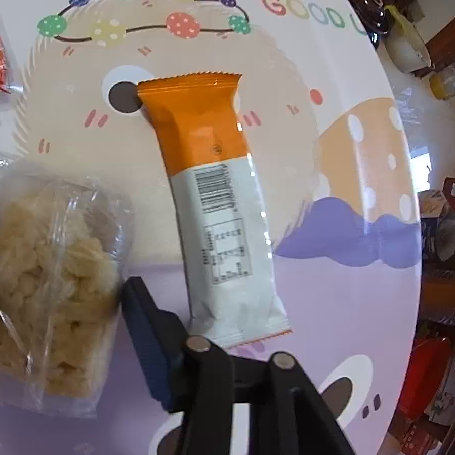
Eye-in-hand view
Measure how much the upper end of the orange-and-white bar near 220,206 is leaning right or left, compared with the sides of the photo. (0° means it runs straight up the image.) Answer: left by 10°
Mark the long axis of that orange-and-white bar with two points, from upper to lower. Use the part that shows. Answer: 184,69 and 234,347
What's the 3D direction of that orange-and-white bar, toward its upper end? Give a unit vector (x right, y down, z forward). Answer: (-0.18, -0.98, -0.03)
